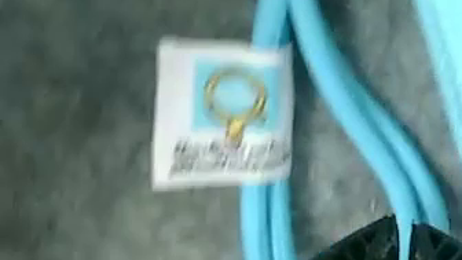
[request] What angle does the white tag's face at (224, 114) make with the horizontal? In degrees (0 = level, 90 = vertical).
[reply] 2°.
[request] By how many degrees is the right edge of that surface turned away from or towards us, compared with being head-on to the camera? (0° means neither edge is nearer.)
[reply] 20° towards.
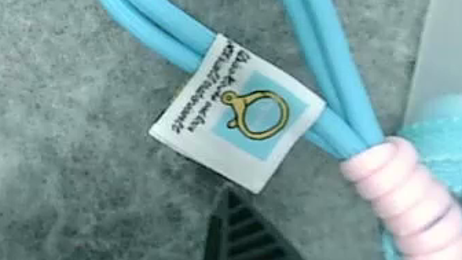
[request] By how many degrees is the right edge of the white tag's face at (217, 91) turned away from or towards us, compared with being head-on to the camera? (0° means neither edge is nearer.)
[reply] 7° away.
